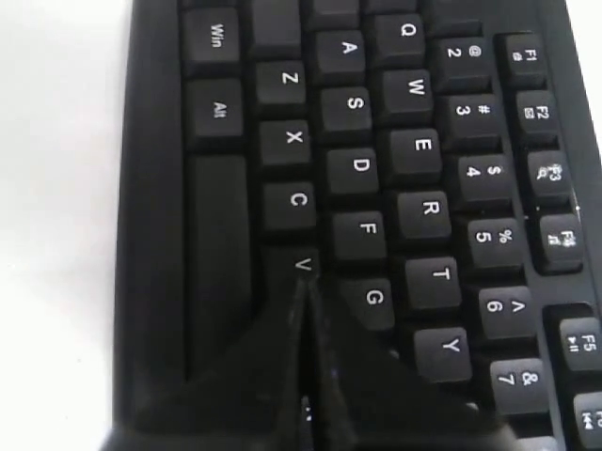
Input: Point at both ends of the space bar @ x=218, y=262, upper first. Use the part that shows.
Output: x=222, y=155 and x=212, y=376
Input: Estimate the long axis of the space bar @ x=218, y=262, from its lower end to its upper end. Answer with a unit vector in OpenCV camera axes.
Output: [0.01, -0.99, 0.16]
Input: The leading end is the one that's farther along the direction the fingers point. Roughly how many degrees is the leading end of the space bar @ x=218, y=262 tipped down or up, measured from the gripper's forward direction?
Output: Up by 58°
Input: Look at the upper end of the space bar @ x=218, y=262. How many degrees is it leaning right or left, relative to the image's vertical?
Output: Right by 2°
